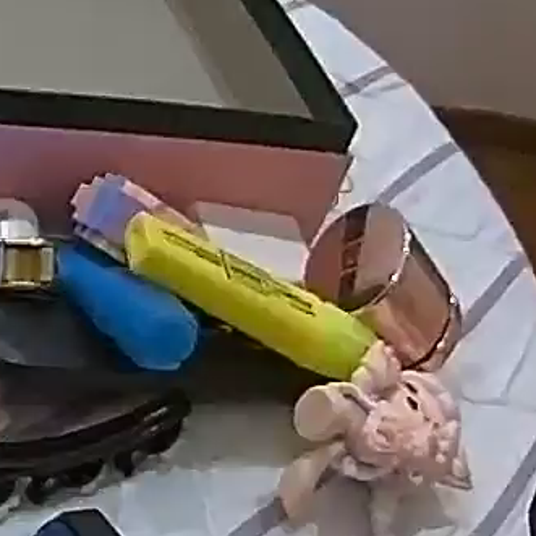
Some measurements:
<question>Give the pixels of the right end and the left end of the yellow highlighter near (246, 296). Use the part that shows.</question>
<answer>(364, 365) and (124, 230)</answer>
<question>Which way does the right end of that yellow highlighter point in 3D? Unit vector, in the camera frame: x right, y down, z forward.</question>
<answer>[0.76, 0.41, 0.50]</answer>
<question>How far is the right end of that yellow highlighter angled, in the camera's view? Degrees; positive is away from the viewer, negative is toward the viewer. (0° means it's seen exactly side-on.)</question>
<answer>30</answer>
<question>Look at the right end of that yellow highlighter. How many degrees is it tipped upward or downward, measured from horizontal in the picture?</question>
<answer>Downward by 29°</answer>
